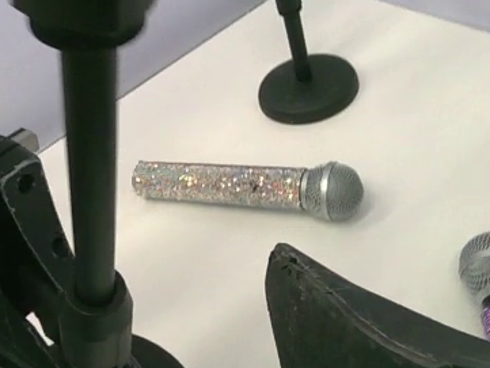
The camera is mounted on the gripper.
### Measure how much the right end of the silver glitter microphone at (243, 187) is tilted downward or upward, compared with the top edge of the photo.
downward by 4°

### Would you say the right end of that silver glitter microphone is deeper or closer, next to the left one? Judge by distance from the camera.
closer

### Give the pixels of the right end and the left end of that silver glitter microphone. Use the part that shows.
(363, 195) and (132, 179)

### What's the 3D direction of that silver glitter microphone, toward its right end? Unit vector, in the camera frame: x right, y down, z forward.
[0.90, 0.06, -0.42]

